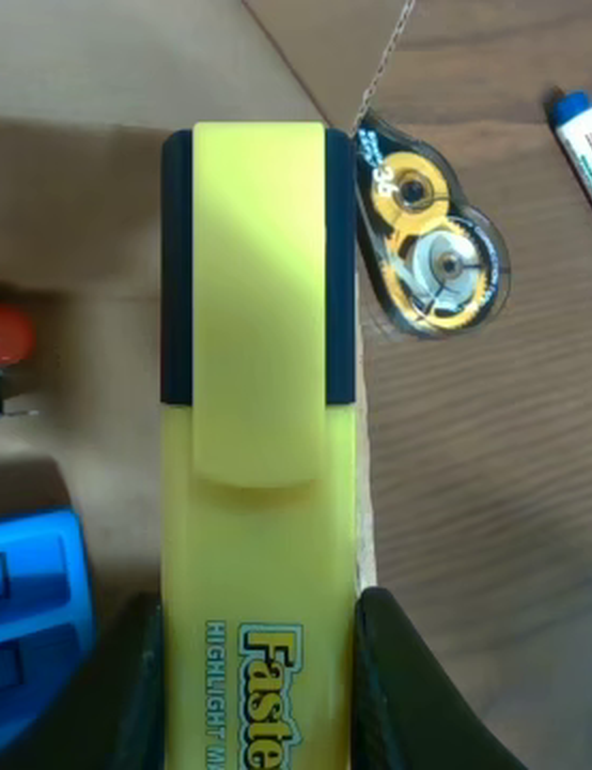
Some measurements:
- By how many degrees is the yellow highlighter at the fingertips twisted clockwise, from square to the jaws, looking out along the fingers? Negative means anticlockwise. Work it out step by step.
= Ends: upper [257, 124]; lower [258, 769]
Axis, lower to upper (right, down, forward): x=0.00, y=-1.00, z=-0.05
Fingers: x=-0.06, y=-0.44, z=0.90
Result: -1
